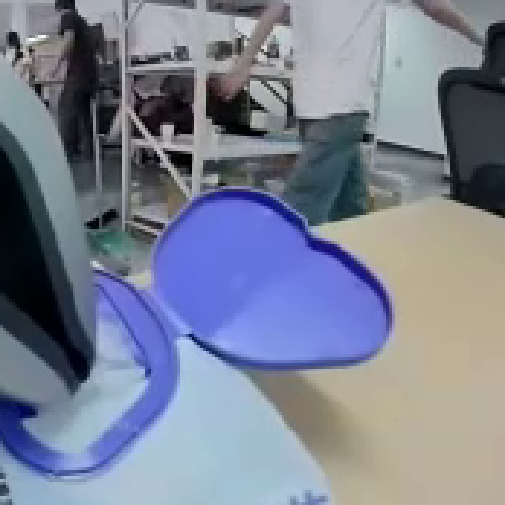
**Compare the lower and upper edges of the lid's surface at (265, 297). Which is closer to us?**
Lower.

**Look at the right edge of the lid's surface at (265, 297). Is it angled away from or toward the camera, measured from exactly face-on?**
Away.

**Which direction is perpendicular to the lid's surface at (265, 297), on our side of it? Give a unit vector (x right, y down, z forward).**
(0.20, -0.82, -0.54)

